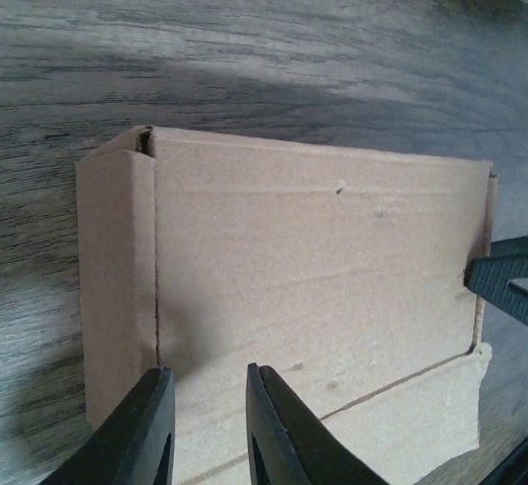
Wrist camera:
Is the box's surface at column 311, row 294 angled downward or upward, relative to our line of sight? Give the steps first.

Normal (right, down, forward): (0.65, 0.09, -0.75)
Result: Down.

